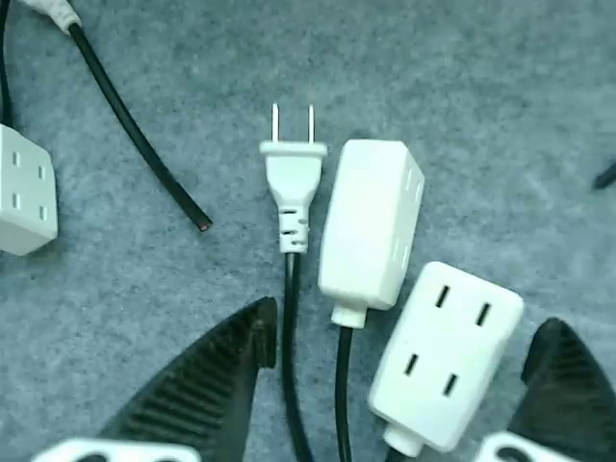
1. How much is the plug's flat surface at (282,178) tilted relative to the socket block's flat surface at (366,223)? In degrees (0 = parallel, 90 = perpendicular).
13 degrees
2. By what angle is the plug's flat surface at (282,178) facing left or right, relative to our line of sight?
10 degrees left
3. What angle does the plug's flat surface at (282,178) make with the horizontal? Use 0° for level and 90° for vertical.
12 degrees
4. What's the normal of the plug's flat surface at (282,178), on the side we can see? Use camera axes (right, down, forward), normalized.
x=-0.12, y=-0.06, z=-0.99
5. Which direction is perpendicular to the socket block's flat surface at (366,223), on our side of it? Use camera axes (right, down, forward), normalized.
x=-0.33, y=-0.14, z=-0.93
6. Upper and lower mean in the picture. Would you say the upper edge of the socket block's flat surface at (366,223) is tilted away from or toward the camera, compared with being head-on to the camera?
Away from the camera
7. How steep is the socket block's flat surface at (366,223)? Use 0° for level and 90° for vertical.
1 degree
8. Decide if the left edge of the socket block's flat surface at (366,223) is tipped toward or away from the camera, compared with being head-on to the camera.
Away from the camera
